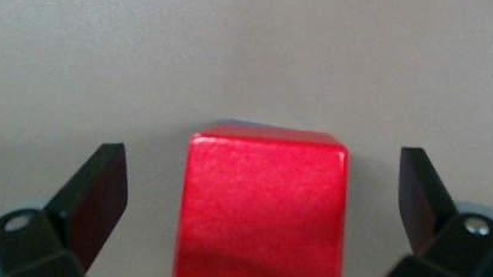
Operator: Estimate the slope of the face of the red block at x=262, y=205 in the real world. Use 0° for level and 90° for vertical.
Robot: 1 deg
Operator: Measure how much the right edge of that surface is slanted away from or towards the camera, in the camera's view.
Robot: 2 deg towards
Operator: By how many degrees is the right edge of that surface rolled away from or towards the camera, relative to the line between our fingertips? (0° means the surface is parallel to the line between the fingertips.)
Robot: 2 deg away
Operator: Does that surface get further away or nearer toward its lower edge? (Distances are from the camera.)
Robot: further away
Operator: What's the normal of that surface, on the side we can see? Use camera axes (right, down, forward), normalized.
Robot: x=-0.07, y=0.08, z=-0.99
